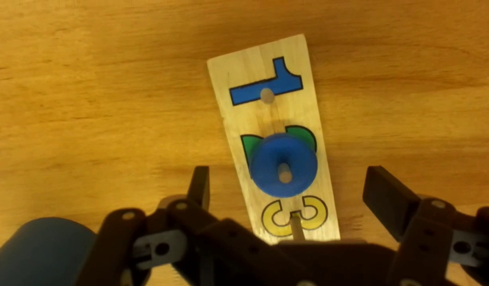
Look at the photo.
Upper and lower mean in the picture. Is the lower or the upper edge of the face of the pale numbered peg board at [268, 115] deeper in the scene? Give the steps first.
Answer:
Normal (right, down, forward): x=-0.01, y=0.30, z=-0.95
Result: lower
